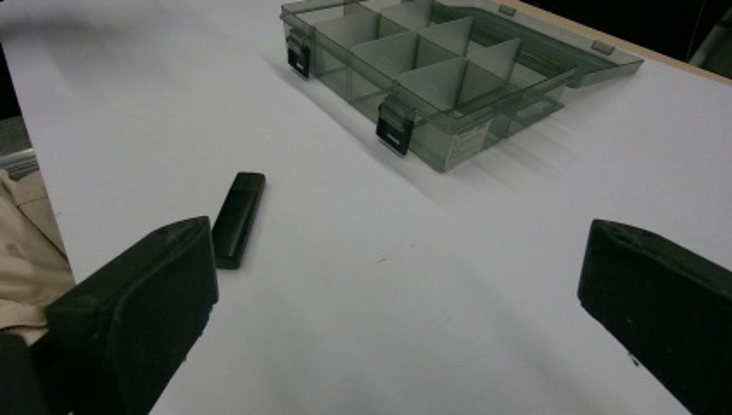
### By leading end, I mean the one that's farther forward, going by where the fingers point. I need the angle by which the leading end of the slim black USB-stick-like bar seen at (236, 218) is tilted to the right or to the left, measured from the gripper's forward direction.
0 degrees

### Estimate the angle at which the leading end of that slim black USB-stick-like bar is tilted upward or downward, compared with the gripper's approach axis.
Upward by 27 degrees

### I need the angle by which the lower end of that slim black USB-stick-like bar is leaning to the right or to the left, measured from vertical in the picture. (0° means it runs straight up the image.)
To the left by 18 degrees

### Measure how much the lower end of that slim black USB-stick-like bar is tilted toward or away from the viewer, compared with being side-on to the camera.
Toward the viewer by 41 degrees

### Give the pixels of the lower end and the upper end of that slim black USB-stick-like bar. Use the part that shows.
(220, 267) and (251, 171)

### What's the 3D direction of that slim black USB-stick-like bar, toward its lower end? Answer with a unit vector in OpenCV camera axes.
(0.00, 0.71, -0.71)

